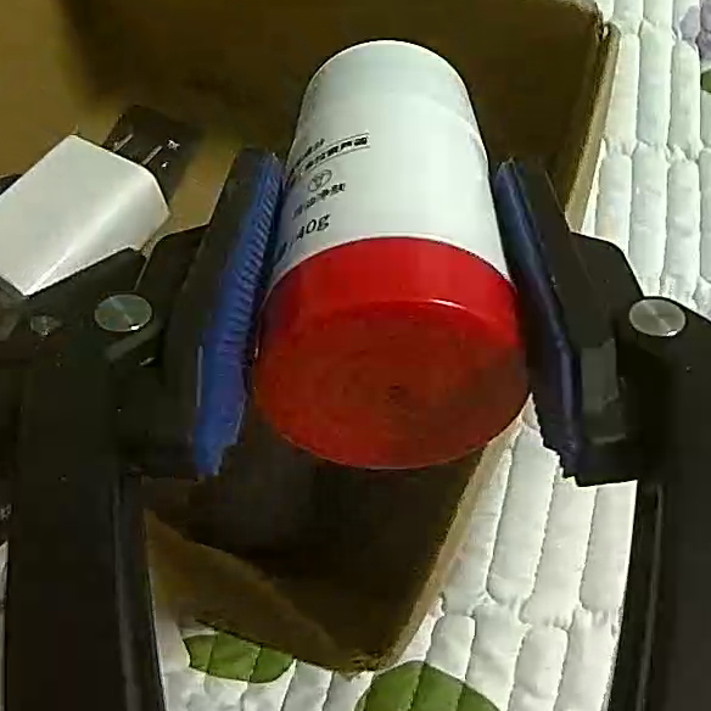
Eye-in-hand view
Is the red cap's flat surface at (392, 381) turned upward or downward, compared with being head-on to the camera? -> downward
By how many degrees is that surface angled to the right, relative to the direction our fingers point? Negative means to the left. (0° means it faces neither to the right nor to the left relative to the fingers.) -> 0
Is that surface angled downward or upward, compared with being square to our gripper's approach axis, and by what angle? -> downward by 6 deg
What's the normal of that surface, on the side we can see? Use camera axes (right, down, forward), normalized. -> [-0.02, 0.76, -0.65]
